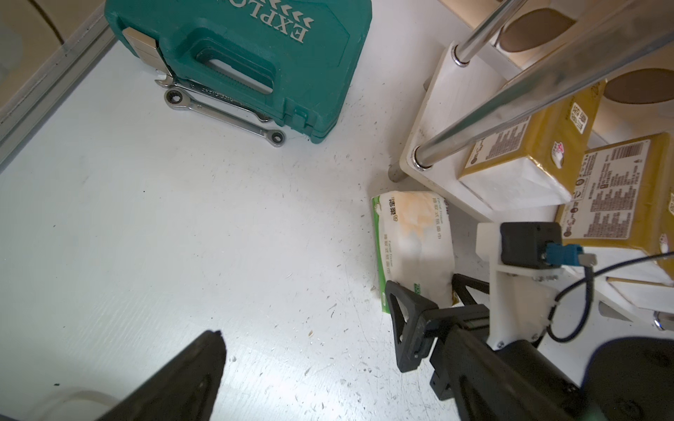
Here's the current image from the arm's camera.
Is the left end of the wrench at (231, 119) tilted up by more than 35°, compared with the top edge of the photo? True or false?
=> false
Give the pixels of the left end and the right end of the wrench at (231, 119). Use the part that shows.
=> (165, 92) and (284, 141)
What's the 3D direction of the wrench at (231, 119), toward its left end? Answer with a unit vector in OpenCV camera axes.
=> x=-0.92, y=-0.31, z=-0.23
